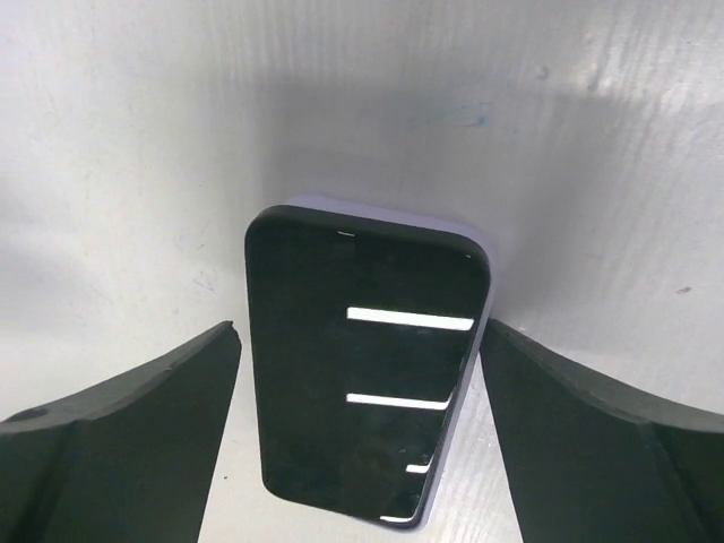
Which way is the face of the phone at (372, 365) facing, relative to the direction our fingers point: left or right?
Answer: Left
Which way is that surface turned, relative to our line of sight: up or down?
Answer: Down
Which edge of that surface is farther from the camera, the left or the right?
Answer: The left edge
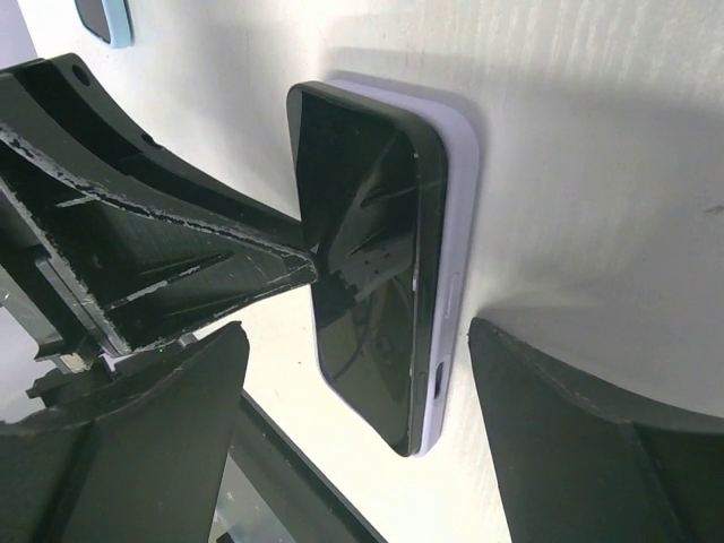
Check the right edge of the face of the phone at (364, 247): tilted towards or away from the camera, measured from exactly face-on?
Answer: Towards the camera
